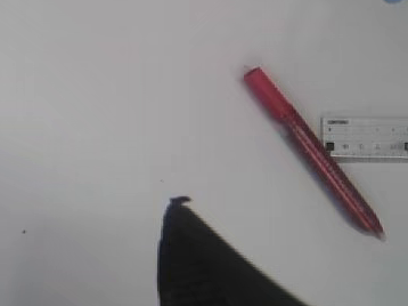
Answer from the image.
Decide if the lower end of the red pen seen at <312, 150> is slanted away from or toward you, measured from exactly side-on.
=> away from me
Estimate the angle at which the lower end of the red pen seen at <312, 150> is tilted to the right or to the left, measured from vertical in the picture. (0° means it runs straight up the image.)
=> to the right by 38 deg
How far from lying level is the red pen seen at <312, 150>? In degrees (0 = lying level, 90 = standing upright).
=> 0 deg
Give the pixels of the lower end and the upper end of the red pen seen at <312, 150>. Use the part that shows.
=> <381, 239> and <249, 71>
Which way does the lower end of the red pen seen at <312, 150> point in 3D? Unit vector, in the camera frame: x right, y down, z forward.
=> (0.58, 0.77, 0.28)
